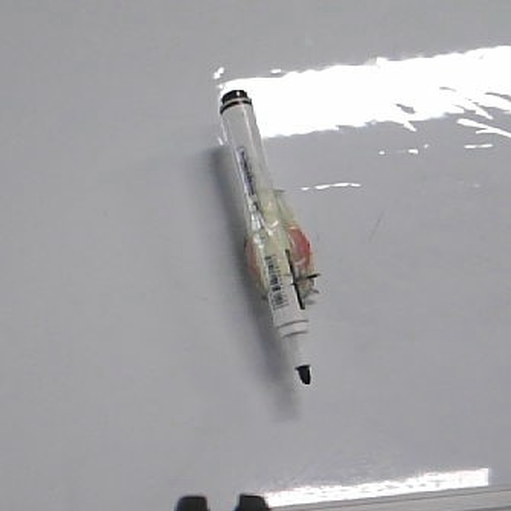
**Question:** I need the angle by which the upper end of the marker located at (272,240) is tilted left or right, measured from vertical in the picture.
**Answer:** Left by 15°

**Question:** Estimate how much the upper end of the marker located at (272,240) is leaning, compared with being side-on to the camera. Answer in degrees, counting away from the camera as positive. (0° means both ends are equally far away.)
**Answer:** 15

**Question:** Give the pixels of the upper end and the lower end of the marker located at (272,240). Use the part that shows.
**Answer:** (233,90) and (309,383)

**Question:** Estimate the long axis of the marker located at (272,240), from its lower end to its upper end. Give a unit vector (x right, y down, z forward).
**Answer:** (-0.25, -0.94, 0.24)

